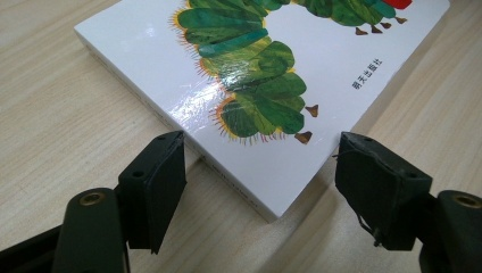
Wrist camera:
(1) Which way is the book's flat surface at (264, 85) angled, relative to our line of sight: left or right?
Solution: Right.
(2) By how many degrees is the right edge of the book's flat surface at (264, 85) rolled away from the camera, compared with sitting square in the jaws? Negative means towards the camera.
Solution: 6
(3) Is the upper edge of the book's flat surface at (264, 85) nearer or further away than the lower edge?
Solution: Further away.
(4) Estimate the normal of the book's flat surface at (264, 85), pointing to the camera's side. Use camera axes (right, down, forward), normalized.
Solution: x=0.11, y=-0.40, z=-0.91
